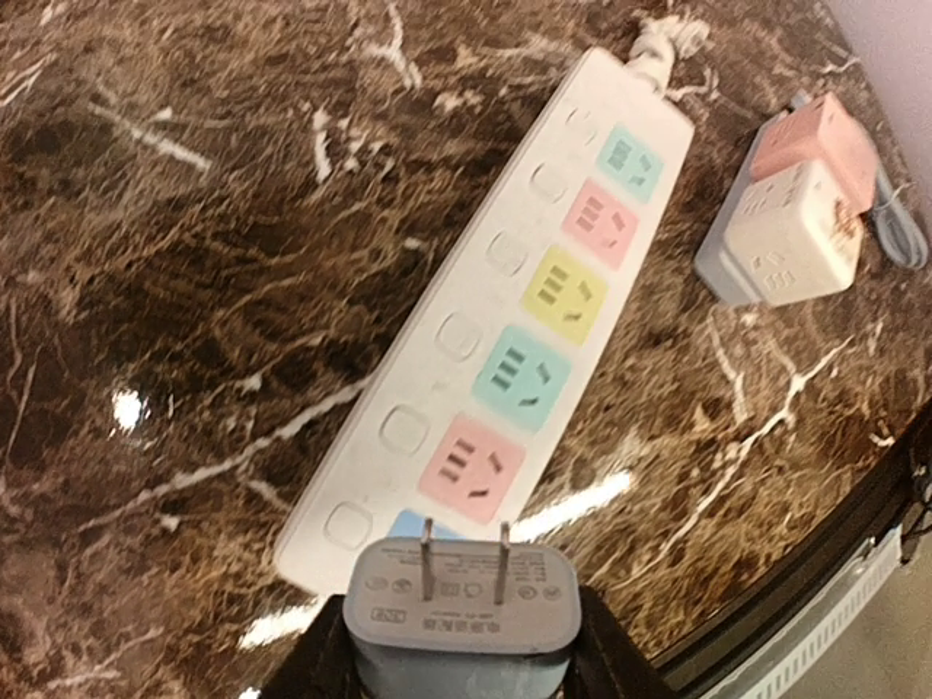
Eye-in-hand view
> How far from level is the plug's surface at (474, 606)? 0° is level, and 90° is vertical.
51 degrees
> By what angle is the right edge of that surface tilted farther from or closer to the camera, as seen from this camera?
3 degrees farther
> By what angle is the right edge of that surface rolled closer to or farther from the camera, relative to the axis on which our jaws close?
3 degrees farther
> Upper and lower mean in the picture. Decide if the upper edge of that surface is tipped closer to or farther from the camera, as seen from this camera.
farther
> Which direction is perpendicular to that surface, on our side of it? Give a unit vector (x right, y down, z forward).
[0.04, -0.83, -0.55]
